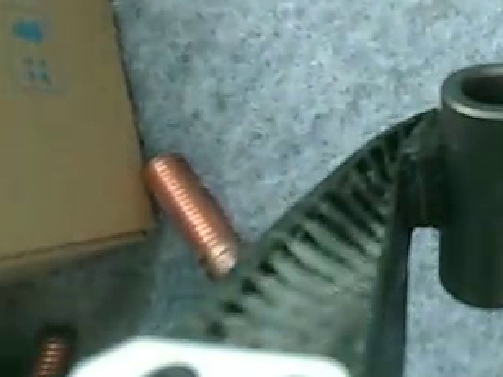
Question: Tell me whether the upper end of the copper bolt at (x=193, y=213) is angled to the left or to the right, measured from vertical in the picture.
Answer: left

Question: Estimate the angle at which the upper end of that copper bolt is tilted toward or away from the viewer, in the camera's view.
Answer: away by 23 deg

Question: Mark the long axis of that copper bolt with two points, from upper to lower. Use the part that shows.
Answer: (x=155, y=157) and (x=232, y=269)

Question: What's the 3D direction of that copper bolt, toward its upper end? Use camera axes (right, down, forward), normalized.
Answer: [-0.54, -0.75, 0.38]

